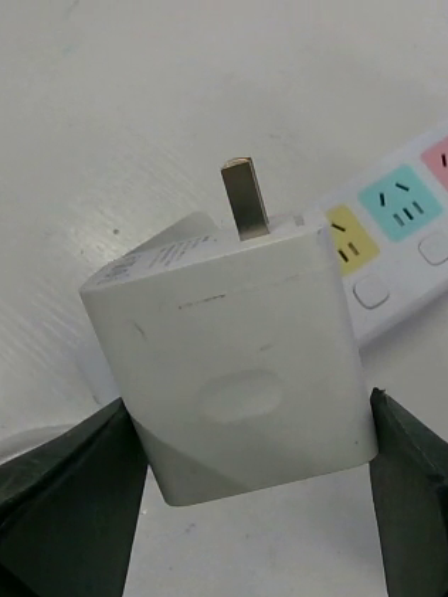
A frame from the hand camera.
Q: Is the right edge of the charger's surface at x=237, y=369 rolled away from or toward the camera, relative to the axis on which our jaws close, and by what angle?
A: away from the camera by 2 deg
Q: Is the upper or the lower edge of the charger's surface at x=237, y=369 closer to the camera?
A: the upper edge
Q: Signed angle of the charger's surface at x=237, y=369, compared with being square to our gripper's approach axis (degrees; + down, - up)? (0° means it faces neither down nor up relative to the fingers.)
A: -30
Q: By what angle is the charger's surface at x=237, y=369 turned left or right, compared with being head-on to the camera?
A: left by 2 deg
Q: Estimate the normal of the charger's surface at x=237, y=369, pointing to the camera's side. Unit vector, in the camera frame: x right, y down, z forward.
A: [-0.06, 0.27, -0.96]
